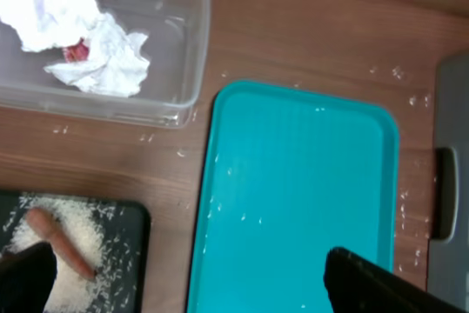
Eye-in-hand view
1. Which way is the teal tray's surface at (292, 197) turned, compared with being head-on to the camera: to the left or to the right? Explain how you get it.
Normal (right, down, forward): [0.29, -0.11, -0.95]
Result: right
